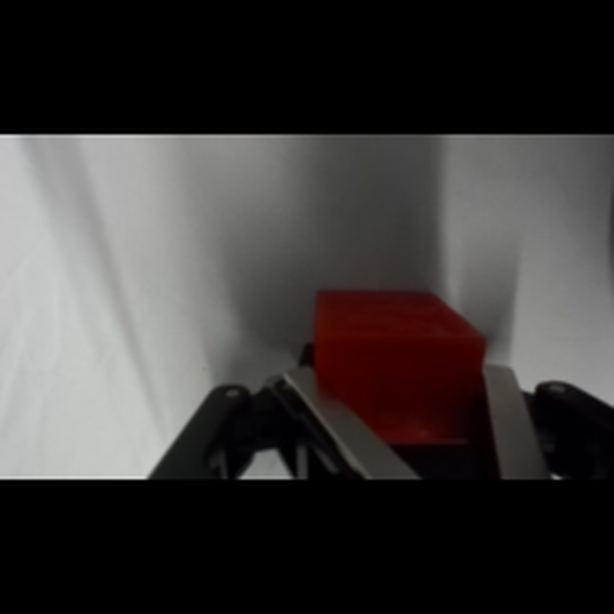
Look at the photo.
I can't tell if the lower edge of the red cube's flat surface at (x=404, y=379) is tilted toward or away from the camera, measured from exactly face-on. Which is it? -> away from the camera
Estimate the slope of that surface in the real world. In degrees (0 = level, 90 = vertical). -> 4 deg
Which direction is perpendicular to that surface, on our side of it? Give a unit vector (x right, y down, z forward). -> [-0.03, 0.22, -0.98]
